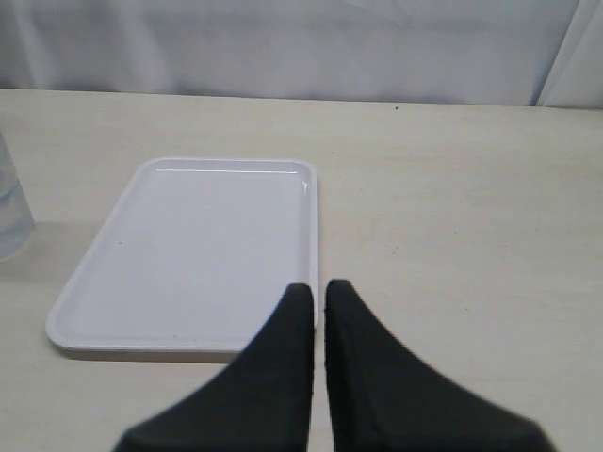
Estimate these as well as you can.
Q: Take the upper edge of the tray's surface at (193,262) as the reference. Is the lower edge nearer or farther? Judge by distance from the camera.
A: nearer
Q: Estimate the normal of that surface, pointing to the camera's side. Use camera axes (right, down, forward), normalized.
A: (0.04, -0.79, -0.61)
